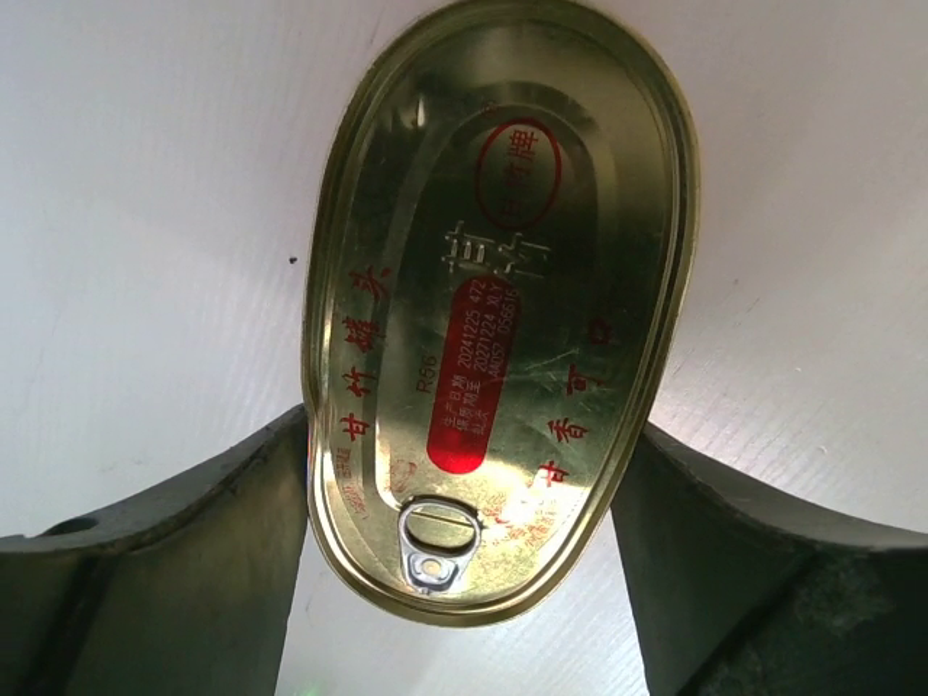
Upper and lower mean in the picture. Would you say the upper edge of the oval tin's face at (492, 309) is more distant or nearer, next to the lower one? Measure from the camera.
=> nearer
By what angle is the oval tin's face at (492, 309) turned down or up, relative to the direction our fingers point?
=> up by 32°
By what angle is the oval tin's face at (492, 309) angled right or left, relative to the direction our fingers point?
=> left by 7°
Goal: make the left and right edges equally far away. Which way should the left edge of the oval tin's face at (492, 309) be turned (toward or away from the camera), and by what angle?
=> turn it toward the camera by 4°
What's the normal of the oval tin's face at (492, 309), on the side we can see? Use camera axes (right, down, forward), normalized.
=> [-0.11, 0.31, -0.94]
